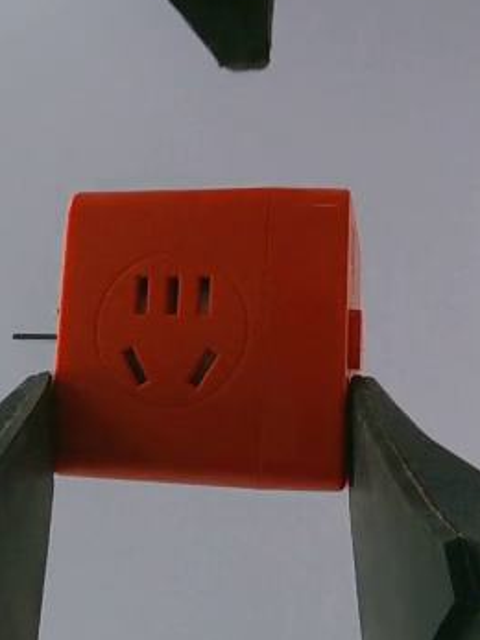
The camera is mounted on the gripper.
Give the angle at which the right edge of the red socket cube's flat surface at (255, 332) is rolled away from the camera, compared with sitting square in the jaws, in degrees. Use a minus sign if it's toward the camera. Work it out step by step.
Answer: Normal (right, down, forward): (-0.18, -0.16, -0.97)
Line between the fingertips: (1.00, 0.00, 0.00)
Result: -10
